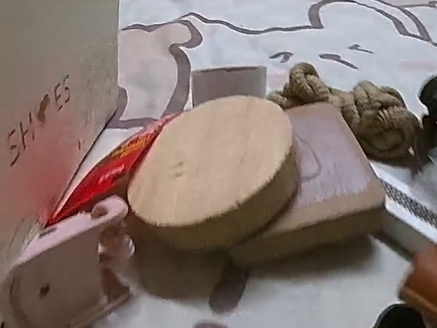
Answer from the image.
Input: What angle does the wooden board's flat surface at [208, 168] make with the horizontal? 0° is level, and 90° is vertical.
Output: 24°
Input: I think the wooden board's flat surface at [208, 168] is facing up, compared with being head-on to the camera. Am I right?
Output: yes
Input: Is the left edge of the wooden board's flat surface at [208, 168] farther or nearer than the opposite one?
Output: farther
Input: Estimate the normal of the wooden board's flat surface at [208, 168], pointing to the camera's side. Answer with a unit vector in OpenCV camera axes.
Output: (-0.36, -0.66, -0.65)
